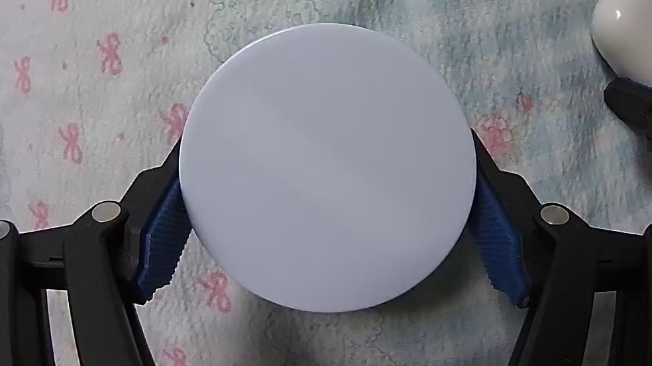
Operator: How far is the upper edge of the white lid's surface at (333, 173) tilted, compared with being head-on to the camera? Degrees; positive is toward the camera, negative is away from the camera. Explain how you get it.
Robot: Normal (right, down, forward): [-0.07, 0.08, -0.99]
Result: 3
